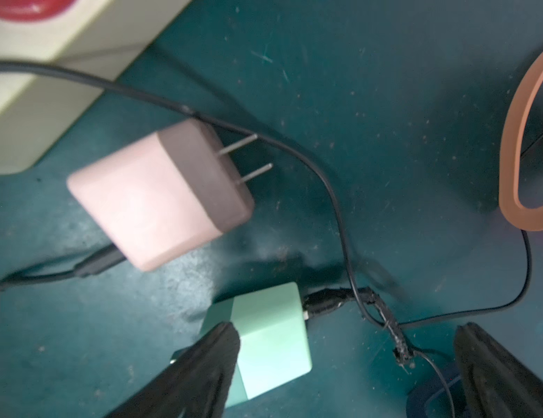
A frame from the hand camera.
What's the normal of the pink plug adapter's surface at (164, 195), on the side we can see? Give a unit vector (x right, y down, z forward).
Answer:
x=-0.03, y=0.22, z=-0.97
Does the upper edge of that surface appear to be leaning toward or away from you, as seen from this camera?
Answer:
toward
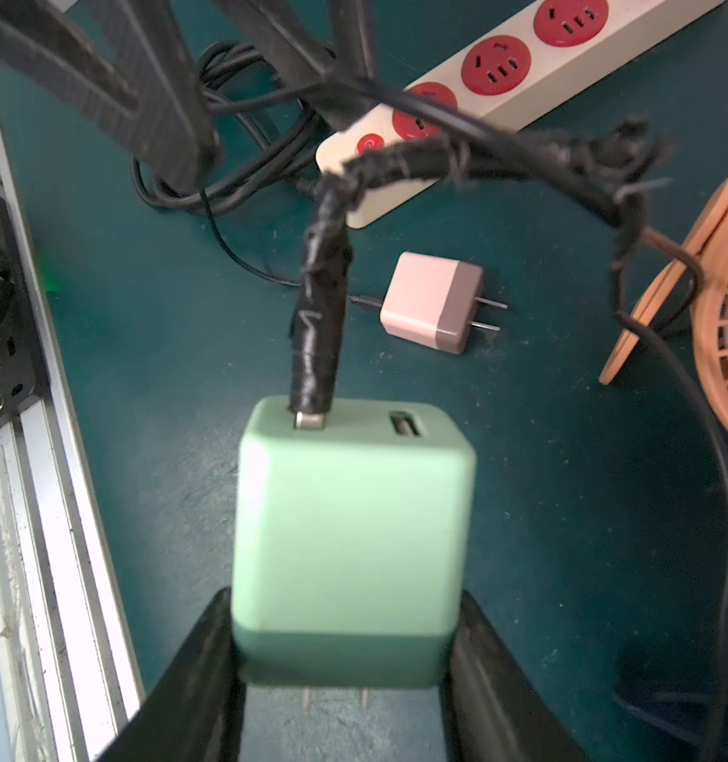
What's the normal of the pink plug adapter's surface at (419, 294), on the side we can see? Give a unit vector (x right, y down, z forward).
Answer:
x=-0.27, y=-0.24, z=-0.93
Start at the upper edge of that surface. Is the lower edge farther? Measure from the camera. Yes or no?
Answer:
no
